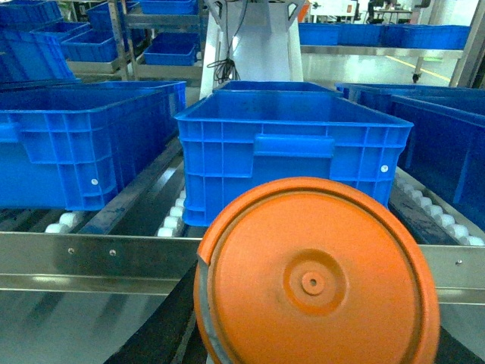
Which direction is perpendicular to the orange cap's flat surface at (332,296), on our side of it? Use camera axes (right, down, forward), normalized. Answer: (-0.01, -0.16, -0.99)
